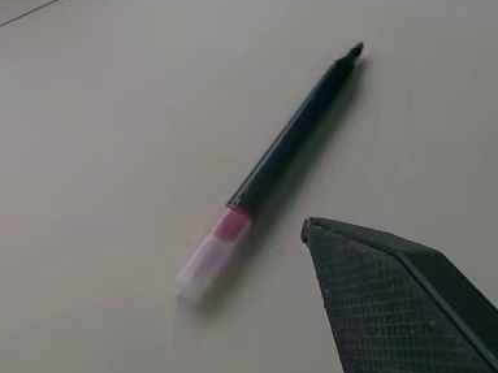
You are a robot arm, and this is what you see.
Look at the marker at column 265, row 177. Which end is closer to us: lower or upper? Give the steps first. Ends: lower column 181, row 298; upper column 359, row 42
Axis, upper to lower (right, down, forward): [-0.46, 0.67, -0.58]
Result: lower
